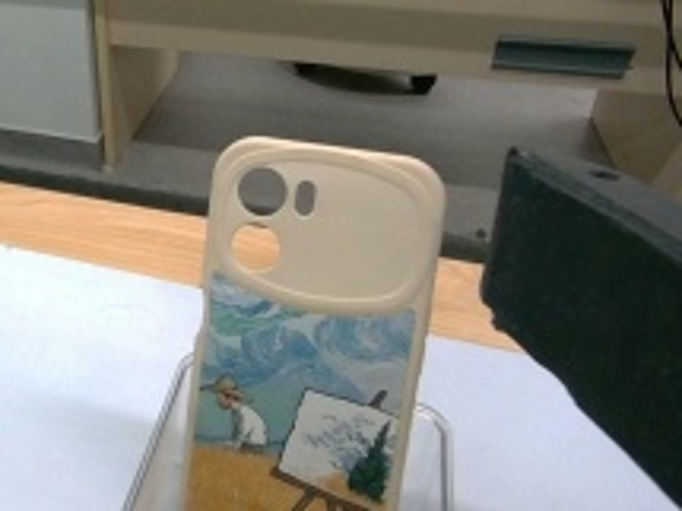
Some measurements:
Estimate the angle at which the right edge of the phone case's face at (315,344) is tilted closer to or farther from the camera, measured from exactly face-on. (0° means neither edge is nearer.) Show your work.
Normal (right, down, forward): (-0.05, 0.24, -0.97)
Result: closer by 5°

